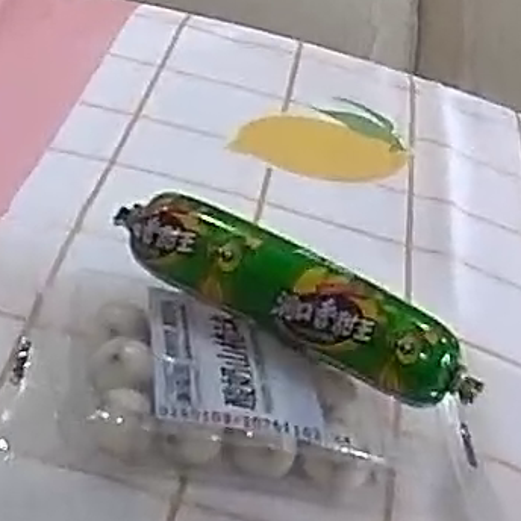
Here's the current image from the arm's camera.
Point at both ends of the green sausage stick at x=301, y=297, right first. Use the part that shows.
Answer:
x=475, y=400 and x=120, y=206
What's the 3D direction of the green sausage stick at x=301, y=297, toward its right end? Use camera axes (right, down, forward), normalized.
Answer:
x=0.87, y=0.44, z=-0.21
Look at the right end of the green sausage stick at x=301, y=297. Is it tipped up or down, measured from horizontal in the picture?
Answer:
Down.
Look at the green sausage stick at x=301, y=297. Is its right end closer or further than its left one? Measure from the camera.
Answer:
Closer.
